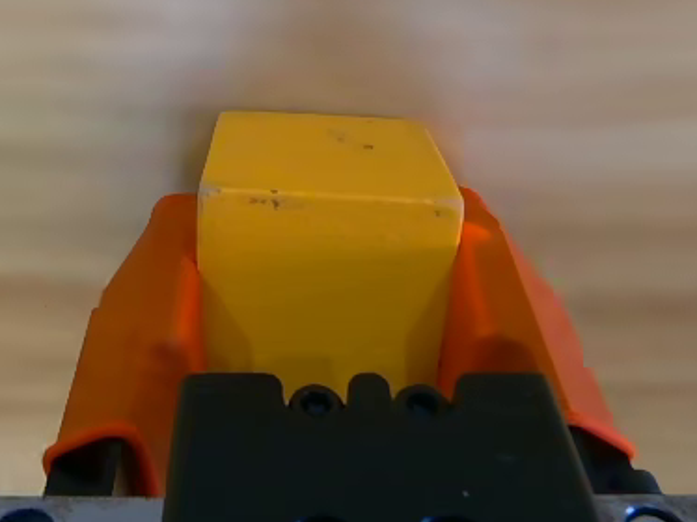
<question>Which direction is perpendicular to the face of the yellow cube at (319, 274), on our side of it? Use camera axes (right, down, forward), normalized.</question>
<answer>[0.09, 0.50, -0.86]</answer>
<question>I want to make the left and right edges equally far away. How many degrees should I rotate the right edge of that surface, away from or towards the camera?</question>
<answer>turn it 4 deg towards the camera</answer>
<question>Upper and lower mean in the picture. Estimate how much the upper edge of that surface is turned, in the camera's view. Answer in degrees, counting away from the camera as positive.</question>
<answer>-31</answer>
